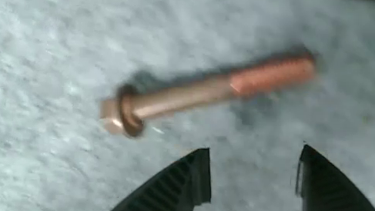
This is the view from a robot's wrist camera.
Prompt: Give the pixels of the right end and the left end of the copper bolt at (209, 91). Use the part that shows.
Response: (315, 65) and (101, 118)

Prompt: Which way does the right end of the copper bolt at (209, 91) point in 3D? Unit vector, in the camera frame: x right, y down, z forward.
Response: [0.88, -0.21, -0.43]

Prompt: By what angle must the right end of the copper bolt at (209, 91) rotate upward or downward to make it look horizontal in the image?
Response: turn it 14 deg down

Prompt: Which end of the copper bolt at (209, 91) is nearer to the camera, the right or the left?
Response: right

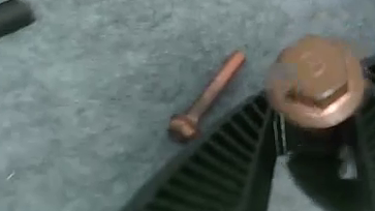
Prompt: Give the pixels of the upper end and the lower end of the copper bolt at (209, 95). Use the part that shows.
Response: (242, 53) and (175, 139)

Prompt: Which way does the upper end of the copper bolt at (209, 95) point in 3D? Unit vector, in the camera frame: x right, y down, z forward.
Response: [0.53, -0.69, 0.49]

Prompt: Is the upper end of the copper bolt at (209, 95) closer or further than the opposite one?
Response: further

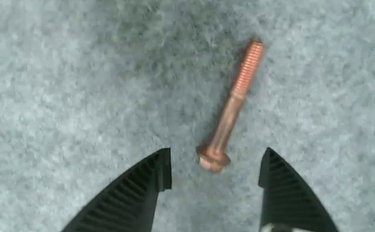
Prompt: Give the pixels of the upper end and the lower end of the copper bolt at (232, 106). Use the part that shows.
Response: (259, 40) and (206, 169)

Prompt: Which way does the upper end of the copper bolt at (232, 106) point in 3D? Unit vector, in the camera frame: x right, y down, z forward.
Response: [0.33, -0.90, -0.29]

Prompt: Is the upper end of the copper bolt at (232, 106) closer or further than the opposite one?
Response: closer

